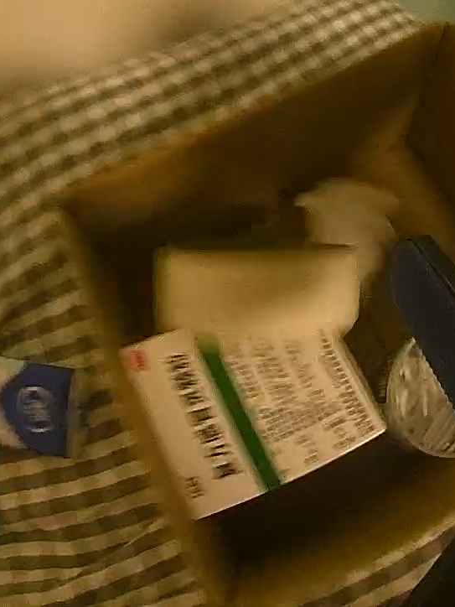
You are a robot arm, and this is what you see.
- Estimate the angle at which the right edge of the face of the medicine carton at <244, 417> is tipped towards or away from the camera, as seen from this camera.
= Towards by 1 deg
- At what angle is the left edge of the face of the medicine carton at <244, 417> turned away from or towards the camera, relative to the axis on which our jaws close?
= Away by 9 deg
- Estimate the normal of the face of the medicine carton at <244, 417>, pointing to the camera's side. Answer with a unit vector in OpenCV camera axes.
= x=-0.06, y=-0.19, z=-0.98
